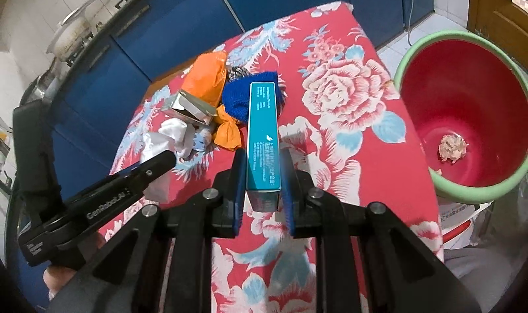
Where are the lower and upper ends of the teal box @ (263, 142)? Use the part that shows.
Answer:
(264, 212) and (262, 72)
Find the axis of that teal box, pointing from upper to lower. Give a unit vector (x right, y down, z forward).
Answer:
[0.01, 0.88, -0.47]
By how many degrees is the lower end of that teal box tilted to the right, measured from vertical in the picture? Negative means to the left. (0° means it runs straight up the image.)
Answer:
1
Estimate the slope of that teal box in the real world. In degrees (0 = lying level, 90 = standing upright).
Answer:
0 deg.
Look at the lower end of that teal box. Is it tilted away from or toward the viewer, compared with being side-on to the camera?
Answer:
Toward.
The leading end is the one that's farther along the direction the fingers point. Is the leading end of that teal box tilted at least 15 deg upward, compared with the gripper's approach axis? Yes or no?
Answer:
Yes.
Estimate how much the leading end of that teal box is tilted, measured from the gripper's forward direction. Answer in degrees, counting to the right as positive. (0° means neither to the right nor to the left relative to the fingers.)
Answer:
-1
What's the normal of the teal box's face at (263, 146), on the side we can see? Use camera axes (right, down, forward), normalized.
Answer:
[-0.06, -0.48, -0.87]
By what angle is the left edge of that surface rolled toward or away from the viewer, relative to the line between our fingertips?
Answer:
Away by 4 deg.
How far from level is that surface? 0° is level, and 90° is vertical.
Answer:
22 deg.
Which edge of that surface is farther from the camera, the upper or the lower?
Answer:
Upper.
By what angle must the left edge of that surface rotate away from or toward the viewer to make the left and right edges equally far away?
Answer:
Turn it toward the viewer by 4 deg.
